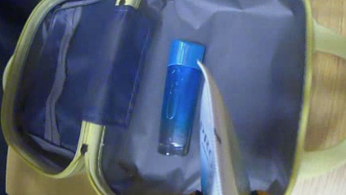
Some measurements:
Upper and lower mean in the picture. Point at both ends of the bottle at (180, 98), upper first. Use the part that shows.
(188, 40) and (173, 155)

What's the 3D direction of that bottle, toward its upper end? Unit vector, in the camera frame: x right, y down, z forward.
[0.12, -0.99, 0.04]

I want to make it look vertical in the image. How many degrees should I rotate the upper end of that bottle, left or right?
turn it 7 degrees left

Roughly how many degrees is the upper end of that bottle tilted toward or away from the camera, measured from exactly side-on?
2 degrees away

